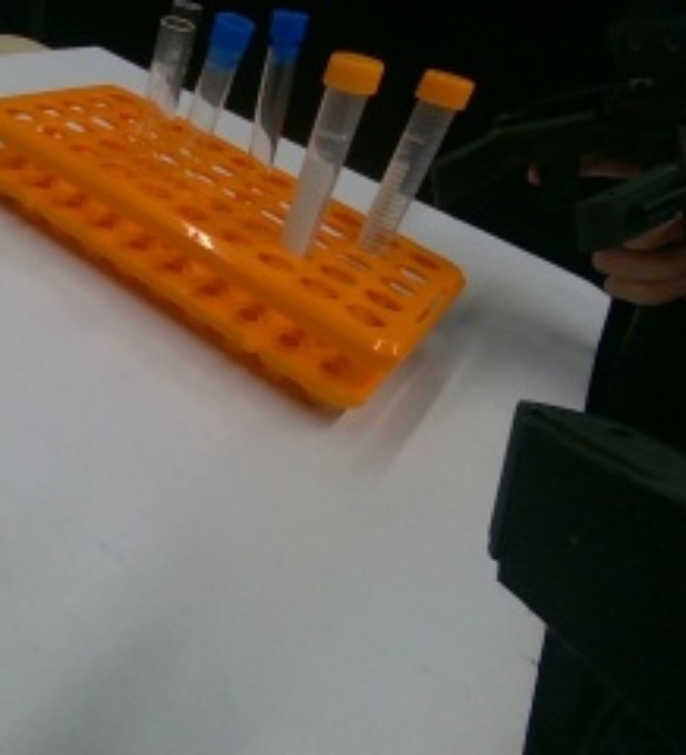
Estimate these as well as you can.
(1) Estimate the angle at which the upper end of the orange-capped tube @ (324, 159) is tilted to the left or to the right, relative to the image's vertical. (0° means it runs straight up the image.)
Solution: Right by 19°.
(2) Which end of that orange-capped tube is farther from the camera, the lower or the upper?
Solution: Lower.
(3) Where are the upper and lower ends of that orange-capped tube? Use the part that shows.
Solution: (359, 55) and (292, 252)
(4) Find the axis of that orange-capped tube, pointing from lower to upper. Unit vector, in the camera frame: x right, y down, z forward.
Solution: x=0.33, y=-0.79, z=-0.51
